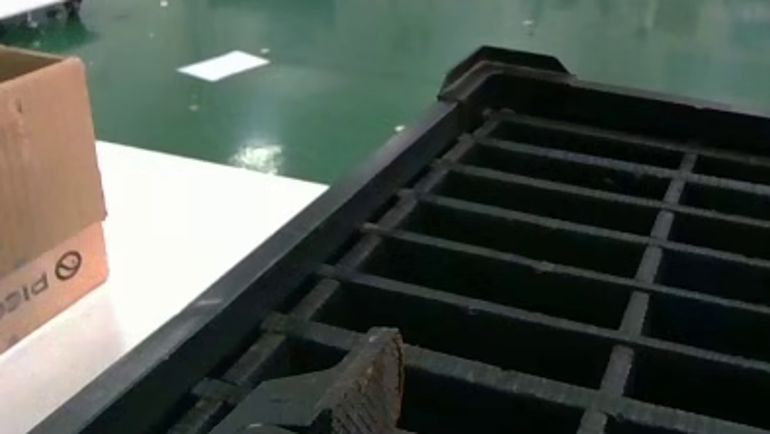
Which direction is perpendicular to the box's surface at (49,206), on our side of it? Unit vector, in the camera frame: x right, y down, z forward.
[0.89, 0.22, -0.41]

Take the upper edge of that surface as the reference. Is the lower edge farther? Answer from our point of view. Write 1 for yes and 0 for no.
1

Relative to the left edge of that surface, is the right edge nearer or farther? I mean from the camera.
Farther.

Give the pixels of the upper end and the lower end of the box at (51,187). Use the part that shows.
(42,44) and (59,337)

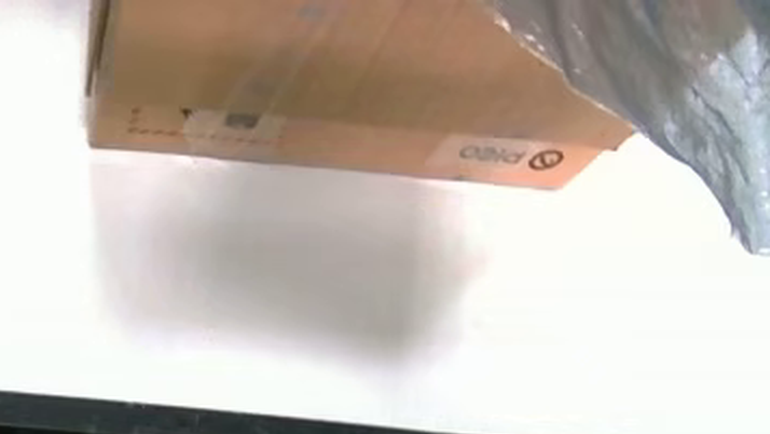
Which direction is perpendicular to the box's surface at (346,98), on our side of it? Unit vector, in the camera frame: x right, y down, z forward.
[0.08, 0.88, -0.47]

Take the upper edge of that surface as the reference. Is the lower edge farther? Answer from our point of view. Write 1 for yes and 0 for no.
1

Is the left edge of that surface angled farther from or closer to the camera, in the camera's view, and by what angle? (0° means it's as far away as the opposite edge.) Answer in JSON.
{"direction": "closer", "degrees": 8}

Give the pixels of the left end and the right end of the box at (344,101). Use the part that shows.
(88,83) and (633,122)

